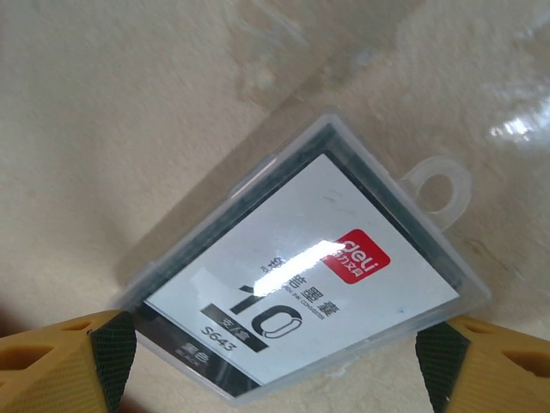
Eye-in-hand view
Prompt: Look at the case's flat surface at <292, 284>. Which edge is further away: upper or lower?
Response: Lower

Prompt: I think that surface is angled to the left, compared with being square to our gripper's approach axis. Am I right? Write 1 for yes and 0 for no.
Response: 1

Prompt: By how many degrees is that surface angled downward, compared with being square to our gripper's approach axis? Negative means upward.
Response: 3

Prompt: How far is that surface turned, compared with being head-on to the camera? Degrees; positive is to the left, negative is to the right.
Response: 10

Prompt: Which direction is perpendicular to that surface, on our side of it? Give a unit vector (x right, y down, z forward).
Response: (-0.16, 0.49, -0.85)

